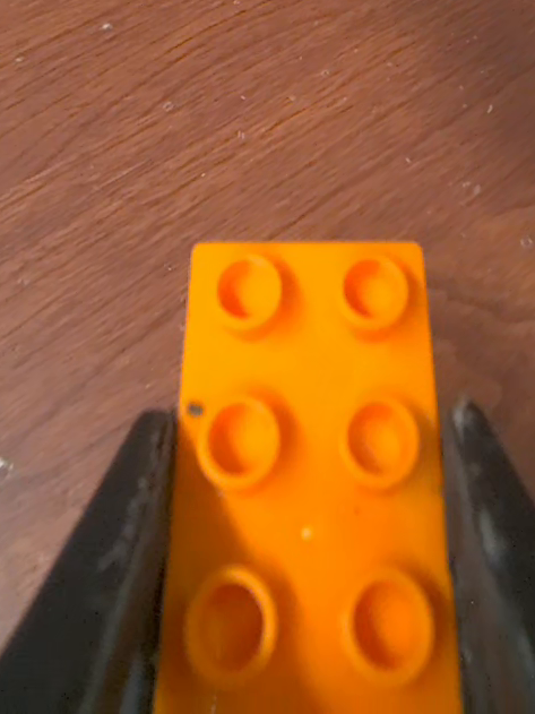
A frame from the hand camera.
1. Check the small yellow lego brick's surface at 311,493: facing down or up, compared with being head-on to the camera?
up
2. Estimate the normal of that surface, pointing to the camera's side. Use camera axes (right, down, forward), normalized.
(-0.04, -0.28, -0.96)
